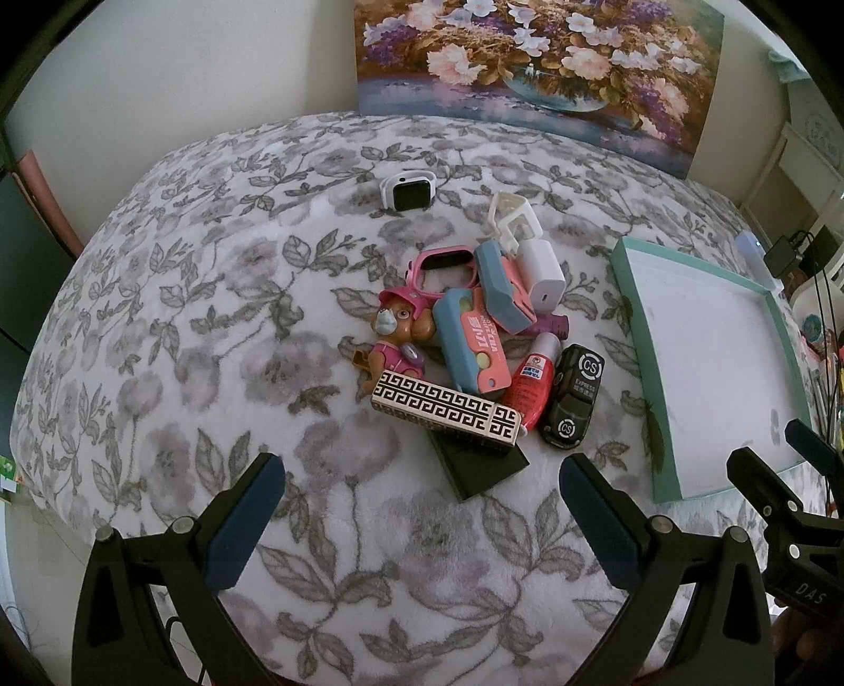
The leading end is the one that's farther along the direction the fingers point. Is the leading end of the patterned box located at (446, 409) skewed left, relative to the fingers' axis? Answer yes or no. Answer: Yes.
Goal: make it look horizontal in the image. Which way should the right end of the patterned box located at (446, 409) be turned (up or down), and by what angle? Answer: Turn it up by 16 degrees.
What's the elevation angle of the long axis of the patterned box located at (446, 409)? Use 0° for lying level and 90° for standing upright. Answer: 6 degrees.
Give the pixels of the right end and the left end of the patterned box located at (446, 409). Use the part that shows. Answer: (520, 430) and (373, 387)
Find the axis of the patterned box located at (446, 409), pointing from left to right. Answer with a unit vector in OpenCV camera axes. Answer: [0.94, 0.24, -0.25]
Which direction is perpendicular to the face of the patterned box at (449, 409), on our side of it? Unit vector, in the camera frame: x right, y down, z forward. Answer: [-0.07, -0.56, -0.83]
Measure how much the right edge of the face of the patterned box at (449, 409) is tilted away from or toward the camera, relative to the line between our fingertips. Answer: Toward by 5 degrees.
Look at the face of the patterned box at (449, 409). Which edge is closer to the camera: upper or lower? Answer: Lower.
